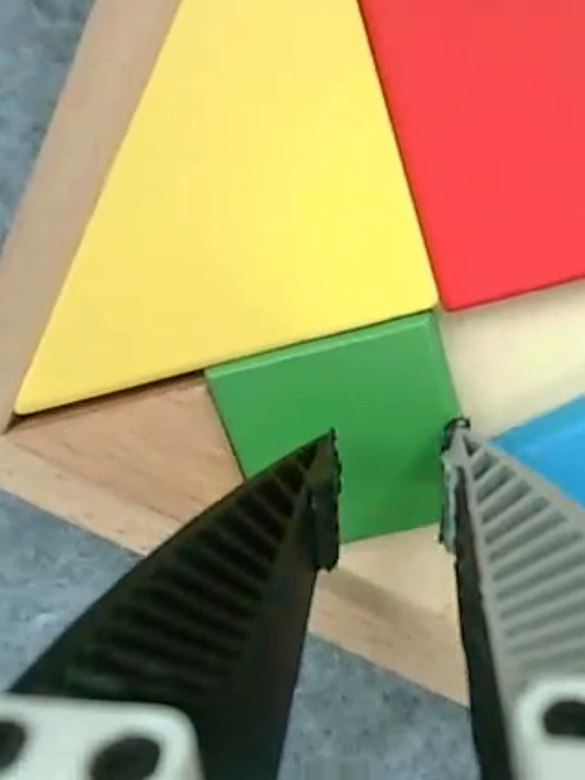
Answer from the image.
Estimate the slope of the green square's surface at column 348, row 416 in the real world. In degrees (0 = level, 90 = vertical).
1°.
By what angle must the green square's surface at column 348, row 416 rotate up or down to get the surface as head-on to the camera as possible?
Turn it up by 26°.
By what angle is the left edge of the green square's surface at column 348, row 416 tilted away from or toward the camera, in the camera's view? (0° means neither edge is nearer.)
Away by 4°.
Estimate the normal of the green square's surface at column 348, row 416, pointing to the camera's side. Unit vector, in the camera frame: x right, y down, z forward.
(-0.13, 0.41, -0.90)
